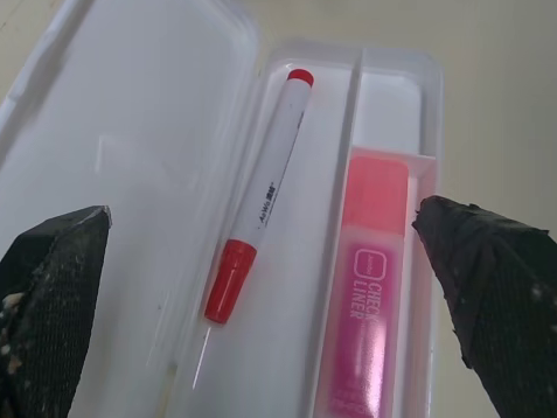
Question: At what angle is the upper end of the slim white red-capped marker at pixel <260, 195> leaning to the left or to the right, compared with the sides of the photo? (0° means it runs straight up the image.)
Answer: 20 deg right

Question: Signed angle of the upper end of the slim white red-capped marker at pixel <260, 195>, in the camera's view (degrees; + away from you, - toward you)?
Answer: 28

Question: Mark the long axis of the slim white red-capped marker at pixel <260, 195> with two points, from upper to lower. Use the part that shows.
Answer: <304, 70> and <215, 322>

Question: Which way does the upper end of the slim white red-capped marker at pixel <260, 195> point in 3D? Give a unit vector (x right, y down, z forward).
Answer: x=0.28, y=-0.86, z=0.42

